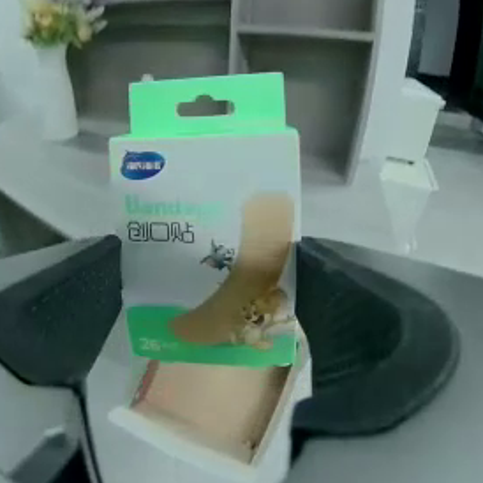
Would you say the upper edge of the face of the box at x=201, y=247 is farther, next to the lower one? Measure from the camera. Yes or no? No
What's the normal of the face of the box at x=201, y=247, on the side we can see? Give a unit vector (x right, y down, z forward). x=0.00, y=0.41, z=-0.91
